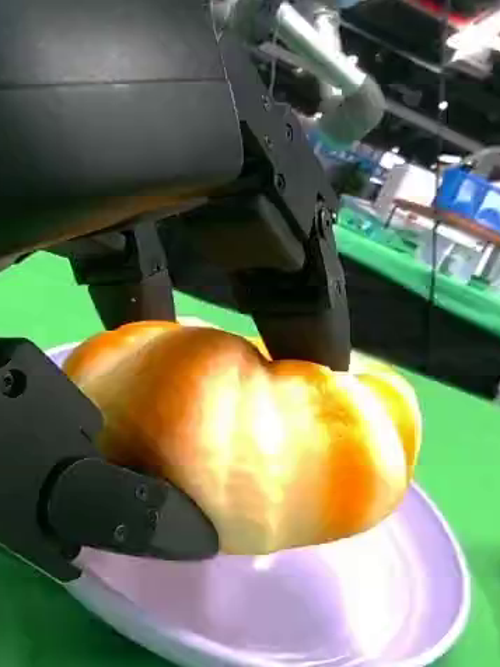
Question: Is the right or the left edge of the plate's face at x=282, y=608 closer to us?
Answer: The left edge.

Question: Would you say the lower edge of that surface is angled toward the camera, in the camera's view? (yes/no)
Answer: Yes.

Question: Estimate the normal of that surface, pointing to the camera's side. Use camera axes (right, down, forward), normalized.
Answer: x=0.37, y=-0.89, z=-0.28

